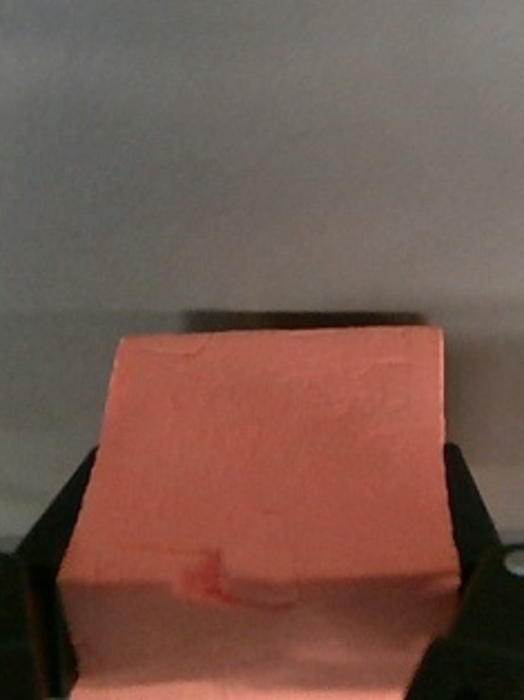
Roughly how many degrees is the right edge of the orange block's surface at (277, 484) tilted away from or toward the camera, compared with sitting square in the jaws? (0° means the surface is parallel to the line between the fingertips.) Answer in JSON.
{"direction": "away", "degrees": 1}

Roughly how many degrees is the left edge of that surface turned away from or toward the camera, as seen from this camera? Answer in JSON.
{"direction": "away", "degrees": 2}

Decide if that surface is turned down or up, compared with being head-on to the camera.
Up.

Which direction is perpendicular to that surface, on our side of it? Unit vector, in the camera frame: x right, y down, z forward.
(-0.04, -0.71, -0.70)

